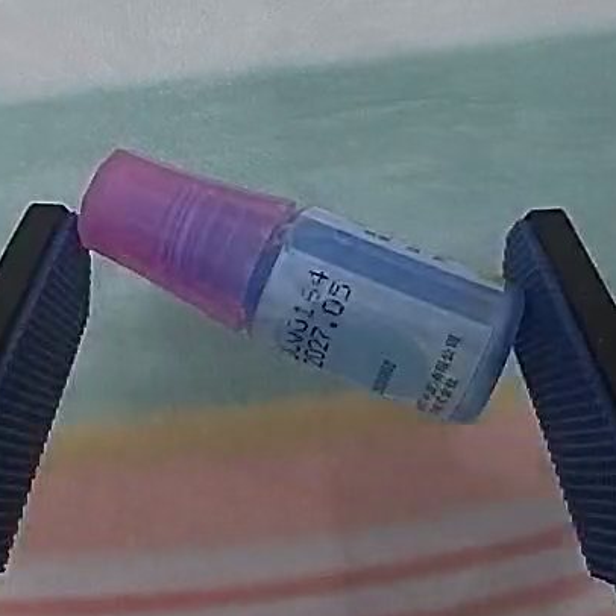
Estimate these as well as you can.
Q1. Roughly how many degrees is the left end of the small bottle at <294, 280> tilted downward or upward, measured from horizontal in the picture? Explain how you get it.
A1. Ends: left <86, 184>; right <506, 366>
Result: Up by 24°

